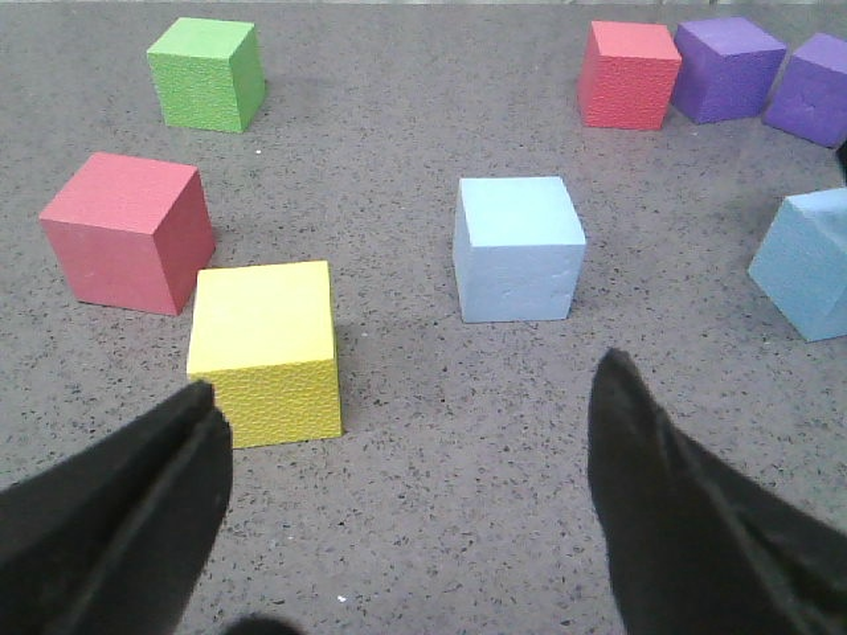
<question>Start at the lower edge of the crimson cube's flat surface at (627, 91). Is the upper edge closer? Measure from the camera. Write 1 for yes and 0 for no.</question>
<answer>1</answer>
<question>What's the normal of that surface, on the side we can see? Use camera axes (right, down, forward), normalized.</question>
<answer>[-0.10, 0.75, -0.66]</answer>
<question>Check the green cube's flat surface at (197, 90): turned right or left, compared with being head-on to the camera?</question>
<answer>left</answer>
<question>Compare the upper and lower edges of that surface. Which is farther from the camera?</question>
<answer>the lower edge</answer>
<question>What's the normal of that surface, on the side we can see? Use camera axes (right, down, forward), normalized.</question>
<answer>[-0.11, 0.74, -0.66]</answer>
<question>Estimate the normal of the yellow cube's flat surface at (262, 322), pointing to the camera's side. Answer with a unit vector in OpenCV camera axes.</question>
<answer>[0.03, -0.67, -0.74]</answer>
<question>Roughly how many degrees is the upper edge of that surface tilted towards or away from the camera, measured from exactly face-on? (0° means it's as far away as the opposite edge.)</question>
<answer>away from the camera by 42°</answer>
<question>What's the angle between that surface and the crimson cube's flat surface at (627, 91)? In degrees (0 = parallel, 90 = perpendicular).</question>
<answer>89°</answer>
